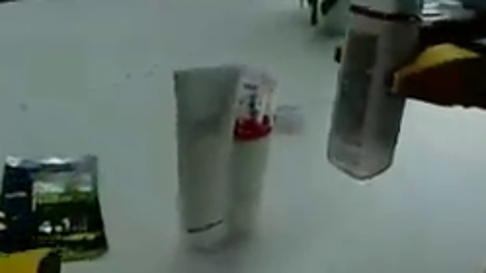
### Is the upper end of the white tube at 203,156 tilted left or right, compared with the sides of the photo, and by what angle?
1° right

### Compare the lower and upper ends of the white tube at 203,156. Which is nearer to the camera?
The upper end

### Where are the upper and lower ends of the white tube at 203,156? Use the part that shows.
207,65 and 203,246

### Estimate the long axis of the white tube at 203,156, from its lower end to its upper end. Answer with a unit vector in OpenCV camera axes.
[0.08, -0.85, -0.51]

